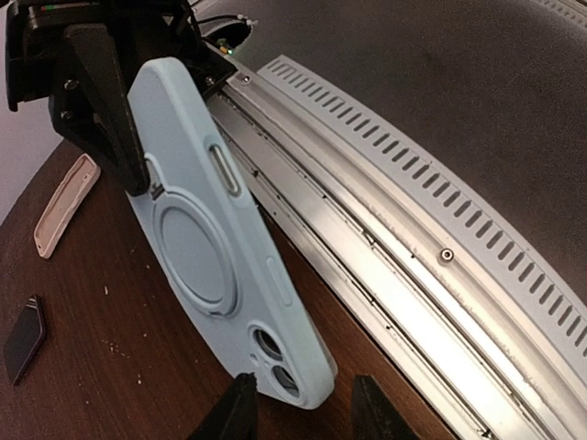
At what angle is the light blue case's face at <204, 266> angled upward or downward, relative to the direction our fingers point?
3° downward
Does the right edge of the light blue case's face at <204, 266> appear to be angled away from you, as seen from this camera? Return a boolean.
False
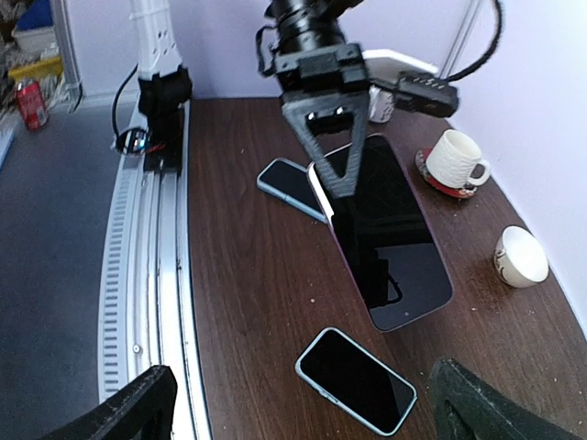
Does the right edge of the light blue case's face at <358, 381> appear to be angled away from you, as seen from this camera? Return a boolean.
True
